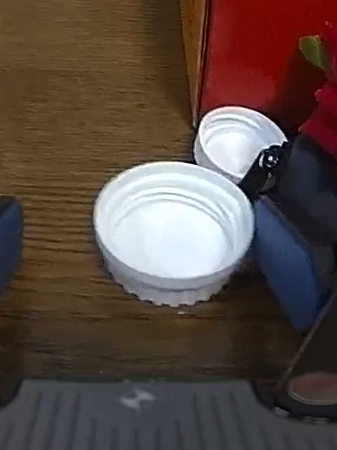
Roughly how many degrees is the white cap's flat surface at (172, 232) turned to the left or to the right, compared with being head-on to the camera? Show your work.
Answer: Normal (right, down, forward): (0.03, -0.23, -0.97)
Result: To the right by 2 degrees.
